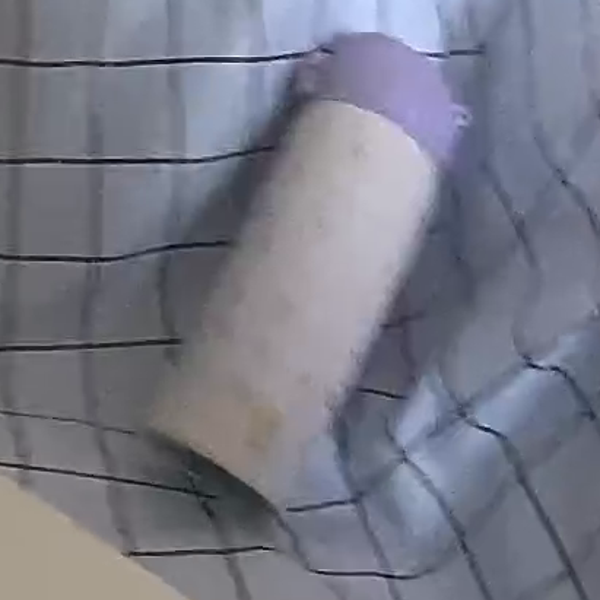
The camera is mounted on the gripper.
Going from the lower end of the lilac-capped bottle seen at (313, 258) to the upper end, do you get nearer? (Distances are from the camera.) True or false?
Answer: False
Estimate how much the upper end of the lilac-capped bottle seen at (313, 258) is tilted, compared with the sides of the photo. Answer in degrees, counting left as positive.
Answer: -24
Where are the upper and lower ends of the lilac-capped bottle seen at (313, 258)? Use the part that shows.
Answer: (401, 41) and (211, 470)
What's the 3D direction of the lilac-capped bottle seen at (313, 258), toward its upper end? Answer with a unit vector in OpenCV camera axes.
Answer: (0.42, -0.83, 0.36)
